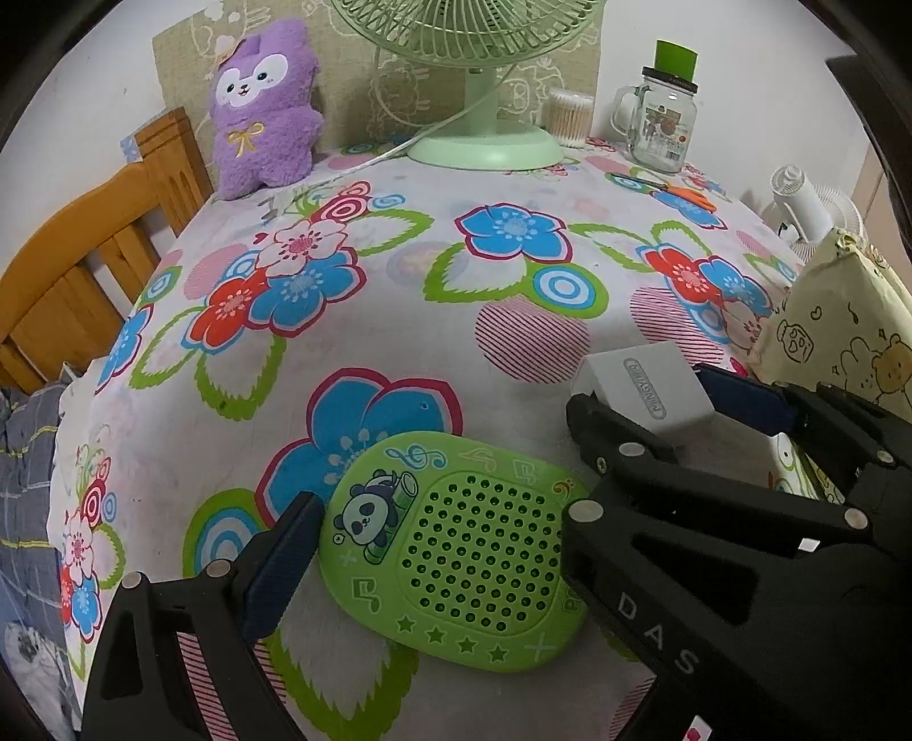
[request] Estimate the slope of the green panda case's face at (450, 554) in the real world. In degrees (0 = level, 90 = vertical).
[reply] 1 degree
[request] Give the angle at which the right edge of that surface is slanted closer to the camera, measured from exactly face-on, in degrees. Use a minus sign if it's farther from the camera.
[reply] 2
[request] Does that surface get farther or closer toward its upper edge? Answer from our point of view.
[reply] farther
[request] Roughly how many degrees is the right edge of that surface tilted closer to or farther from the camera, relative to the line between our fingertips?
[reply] 1 degree closer
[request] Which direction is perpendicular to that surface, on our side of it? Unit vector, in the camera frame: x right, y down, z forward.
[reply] [-0.02, -0.63, -0.78]
